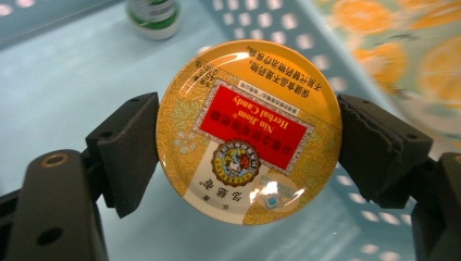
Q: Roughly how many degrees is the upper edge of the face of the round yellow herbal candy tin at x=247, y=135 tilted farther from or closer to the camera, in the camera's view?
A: 5° closer to the camera
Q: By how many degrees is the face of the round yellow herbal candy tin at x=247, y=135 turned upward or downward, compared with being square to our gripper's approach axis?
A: 14° upward
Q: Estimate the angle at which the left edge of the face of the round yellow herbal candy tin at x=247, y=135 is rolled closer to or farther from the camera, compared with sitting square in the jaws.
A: 3° closer to the camera
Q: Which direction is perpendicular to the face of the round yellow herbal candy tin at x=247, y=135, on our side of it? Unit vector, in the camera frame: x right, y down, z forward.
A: x=0.04, y=0.06, z=-1.00
